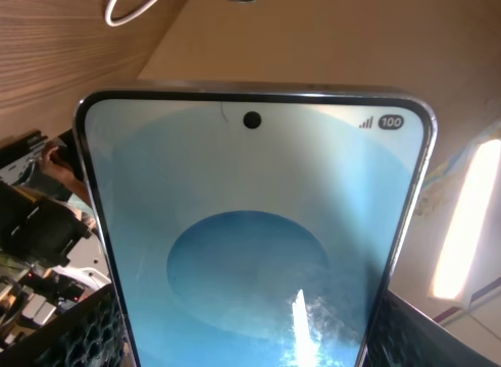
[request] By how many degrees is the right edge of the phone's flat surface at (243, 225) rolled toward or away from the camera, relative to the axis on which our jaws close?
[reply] 1 deg toward
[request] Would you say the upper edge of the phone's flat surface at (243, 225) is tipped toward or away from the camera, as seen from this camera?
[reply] toward
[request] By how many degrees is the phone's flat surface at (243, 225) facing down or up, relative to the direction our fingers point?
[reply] 0 deg
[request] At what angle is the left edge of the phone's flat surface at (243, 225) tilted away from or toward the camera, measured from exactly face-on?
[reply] 3 deg away
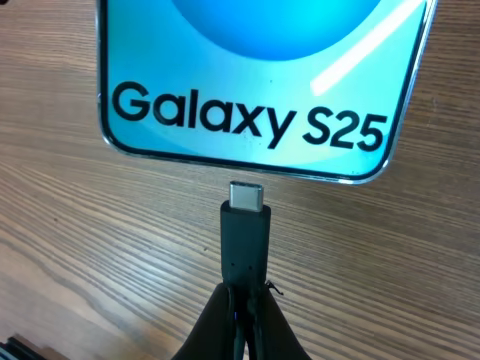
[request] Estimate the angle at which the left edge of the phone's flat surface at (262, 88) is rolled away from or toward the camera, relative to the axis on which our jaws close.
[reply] 2 deg away
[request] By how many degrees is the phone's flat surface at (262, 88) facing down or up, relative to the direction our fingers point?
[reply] 5 deg up
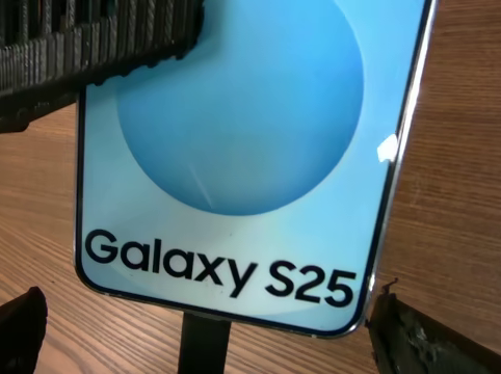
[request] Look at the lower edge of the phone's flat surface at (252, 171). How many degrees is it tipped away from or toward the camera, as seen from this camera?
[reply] 4 deg away
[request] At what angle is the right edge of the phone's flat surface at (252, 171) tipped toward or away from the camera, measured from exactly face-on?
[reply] 3 deg toward
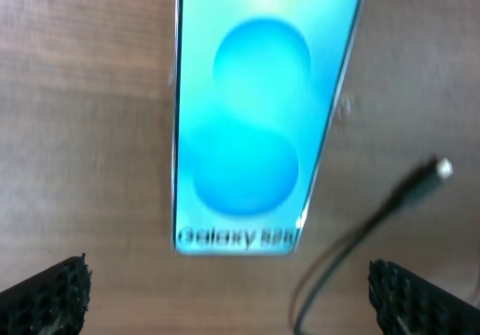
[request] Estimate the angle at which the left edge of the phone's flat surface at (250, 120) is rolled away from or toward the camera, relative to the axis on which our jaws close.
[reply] 7 deg toward
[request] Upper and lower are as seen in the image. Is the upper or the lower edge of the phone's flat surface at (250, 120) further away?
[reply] lower
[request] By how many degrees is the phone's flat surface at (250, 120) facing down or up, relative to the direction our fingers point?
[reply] 2 deg down
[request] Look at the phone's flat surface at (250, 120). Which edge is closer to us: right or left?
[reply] left
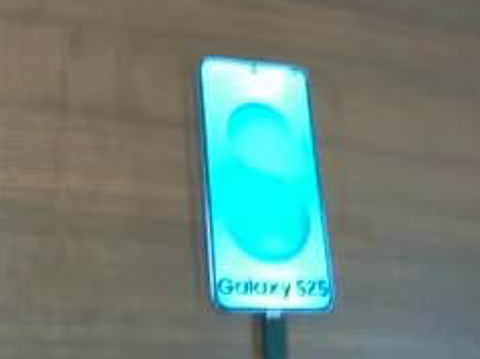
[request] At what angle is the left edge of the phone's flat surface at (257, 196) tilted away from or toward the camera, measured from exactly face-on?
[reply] 26 deg toward
